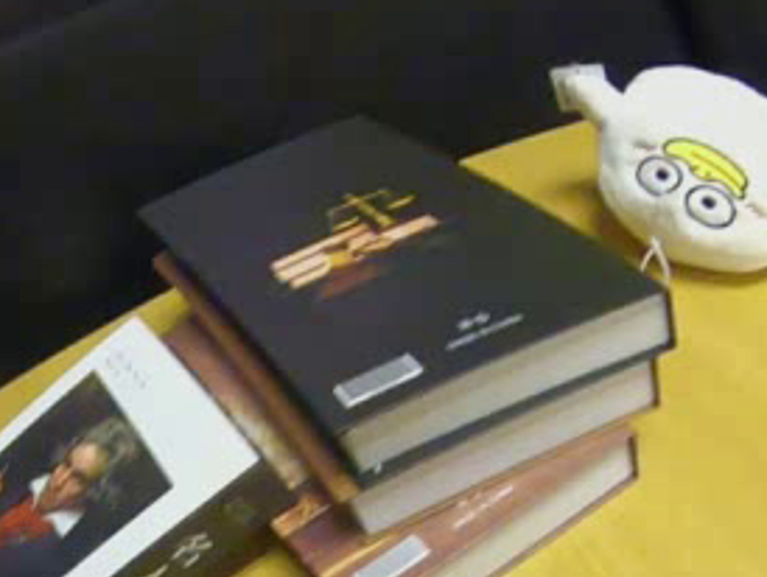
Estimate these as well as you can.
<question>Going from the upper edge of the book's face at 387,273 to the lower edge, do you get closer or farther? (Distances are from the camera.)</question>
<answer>closer</answer>
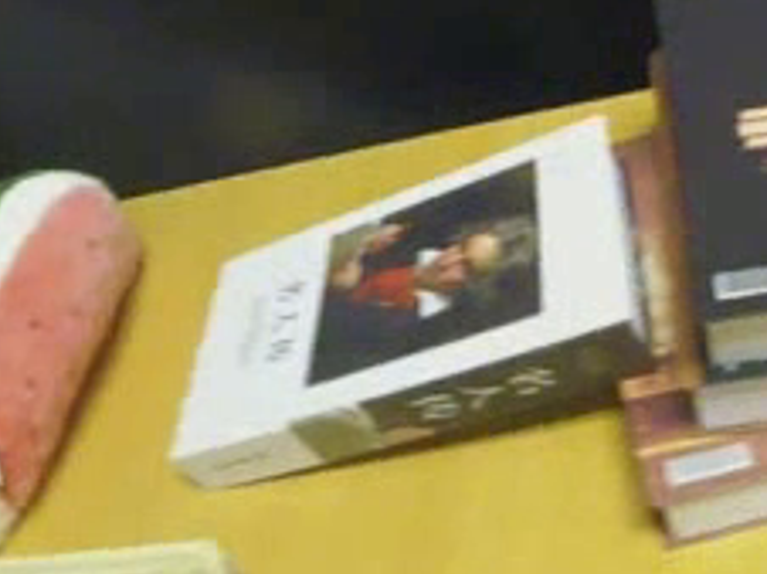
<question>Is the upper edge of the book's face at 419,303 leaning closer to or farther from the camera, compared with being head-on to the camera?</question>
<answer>farther</answer>
